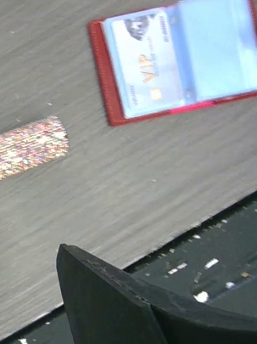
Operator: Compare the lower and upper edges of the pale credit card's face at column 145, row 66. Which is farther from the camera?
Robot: upper
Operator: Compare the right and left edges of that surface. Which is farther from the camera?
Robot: right
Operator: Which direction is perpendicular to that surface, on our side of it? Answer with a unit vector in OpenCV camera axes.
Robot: (0.43, -0.10, -0.90)
